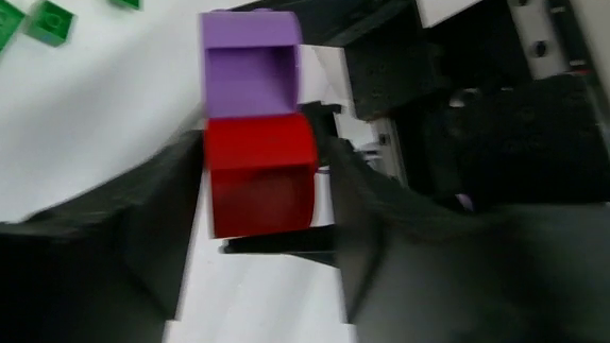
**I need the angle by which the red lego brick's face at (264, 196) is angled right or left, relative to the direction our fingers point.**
10 degrees right.

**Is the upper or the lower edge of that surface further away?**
The lower edge.

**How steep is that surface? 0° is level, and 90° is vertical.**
59 degrees.

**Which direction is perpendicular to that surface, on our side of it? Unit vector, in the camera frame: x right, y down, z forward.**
[0.19, 0.54, -0.82]

